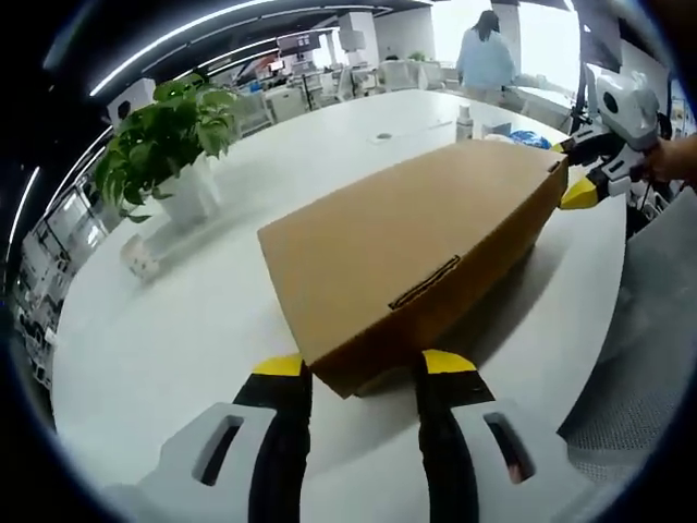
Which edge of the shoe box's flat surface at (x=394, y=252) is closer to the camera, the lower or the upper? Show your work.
Normal (right, down, forward): [-0.28, -0.73, -0.62]
Result: lower

